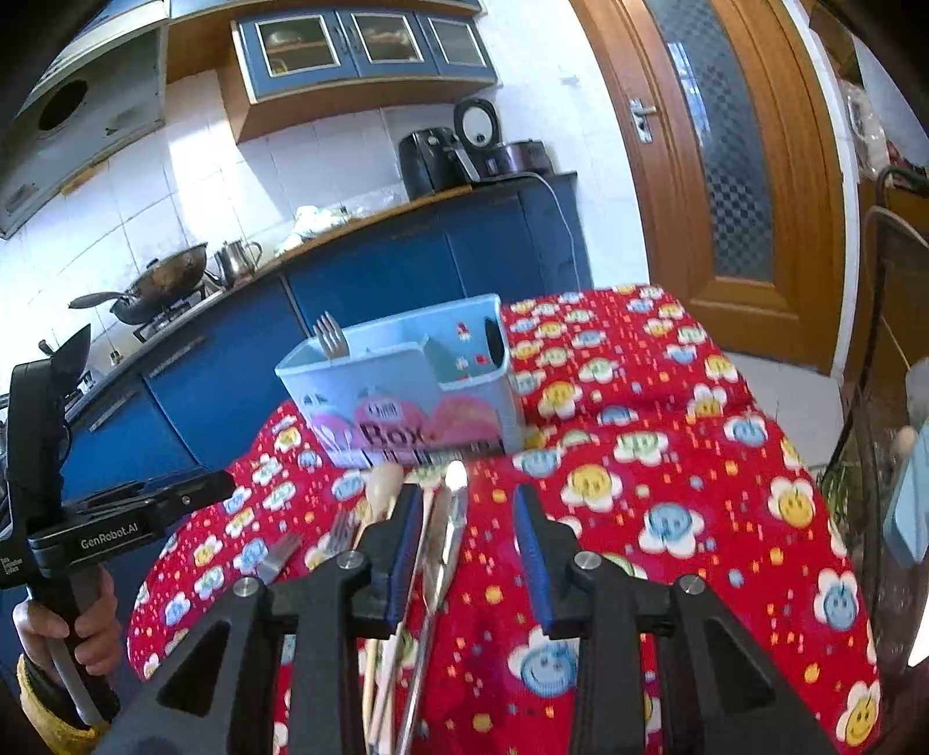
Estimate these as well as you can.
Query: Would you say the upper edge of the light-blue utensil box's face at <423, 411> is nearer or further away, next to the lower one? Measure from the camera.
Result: nearer
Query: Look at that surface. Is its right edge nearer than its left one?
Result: yes
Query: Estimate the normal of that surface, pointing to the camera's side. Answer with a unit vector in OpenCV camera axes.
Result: [-0.09, 0.54, -0.84]
